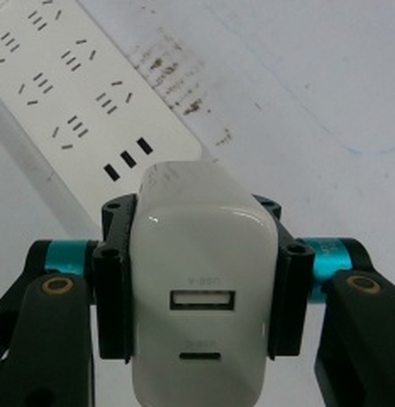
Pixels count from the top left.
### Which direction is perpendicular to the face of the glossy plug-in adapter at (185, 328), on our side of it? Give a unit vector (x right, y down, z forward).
[0.11, 0.28, -0.95]

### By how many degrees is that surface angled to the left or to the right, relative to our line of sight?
5 degrees right

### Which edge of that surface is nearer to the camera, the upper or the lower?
Upper

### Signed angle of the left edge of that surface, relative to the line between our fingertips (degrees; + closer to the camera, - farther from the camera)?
-1

